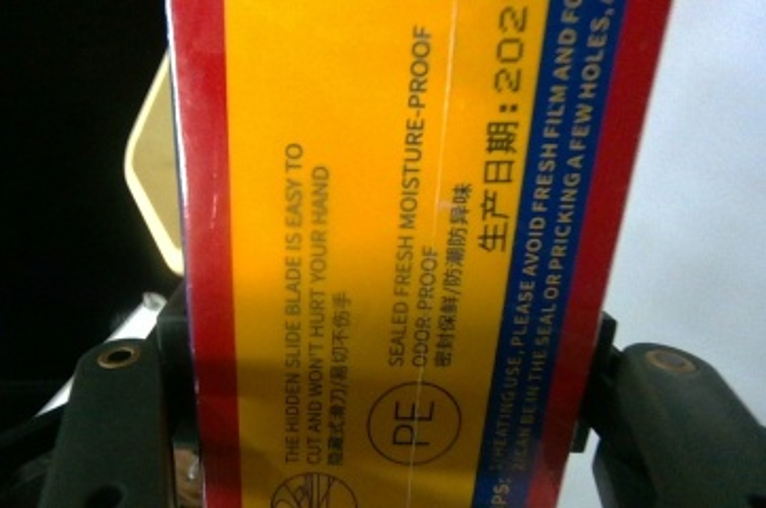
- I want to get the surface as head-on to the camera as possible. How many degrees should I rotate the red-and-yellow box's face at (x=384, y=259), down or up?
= Turn it 18 degrees up
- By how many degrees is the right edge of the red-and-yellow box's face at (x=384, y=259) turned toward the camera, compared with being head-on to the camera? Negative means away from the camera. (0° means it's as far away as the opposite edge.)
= -8
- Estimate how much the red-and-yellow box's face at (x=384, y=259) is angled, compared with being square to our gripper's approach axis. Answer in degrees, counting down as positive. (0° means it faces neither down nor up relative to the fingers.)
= 0
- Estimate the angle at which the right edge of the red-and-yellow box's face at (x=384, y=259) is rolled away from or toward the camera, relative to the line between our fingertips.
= 1 degree toward the camera
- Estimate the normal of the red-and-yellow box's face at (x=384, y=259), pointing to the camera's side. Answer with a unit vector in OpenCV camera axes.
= [0.13, 0.30, -0.95]
